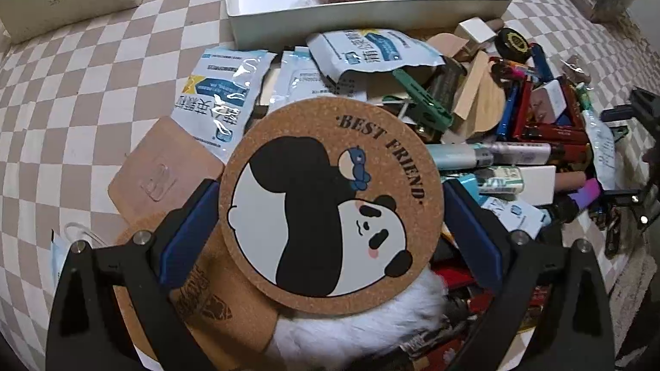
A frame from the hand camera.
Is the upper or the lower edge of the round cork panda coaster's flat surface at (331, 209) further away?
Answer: Lower.
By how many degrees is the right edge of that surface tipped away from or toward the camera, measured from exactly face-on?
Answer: Toward by 3 degrees.
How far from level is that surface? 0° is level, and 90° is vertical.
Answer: 19 degrees.
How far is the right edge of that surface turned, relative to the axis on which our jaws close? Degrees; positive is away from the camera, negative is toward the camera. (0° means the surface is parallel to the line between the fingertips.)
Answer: -4
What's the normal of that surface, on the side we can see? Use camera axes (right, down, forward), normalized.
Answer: (-0.05, 0.08, -0.99)
